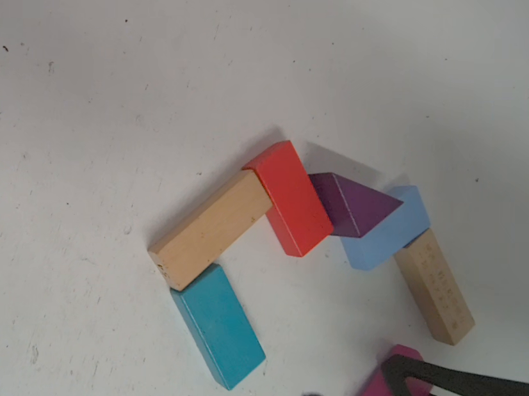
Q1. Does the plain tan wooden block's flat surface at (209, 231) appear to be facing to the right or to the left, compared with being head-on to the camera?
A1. to the right

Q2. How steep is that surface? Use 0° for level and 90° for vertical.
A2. 2°

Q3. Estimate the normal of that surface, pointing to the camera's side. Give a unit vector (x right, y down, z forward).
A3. [0.62, 0.03, -0.78]

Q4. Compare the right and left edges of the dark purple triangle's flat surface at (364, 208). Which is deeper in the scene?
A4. the right edge

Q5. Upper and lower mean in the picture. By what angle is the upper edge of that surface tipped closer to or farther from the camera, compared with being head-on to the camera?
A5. closer to the camera by 2°

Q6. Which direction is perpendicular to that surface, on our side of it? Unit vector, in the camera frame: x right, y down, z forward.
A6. [0.62, 0.02, -0.79]

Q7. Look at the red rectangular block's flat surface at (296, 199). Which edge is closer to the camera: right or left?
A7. the left edge

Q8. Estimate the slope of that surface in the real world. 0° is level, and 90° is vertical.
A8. 2°

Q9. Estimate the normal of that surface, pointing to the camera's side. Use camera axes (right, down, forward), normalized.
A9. [0.60, 0.01, -0.80]

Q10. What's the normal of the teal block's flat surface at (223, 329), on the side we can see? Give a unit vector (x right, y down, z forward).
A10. [0.61, 0.01, -0.79]

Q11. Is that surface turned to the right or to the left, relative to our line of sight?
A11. to the right

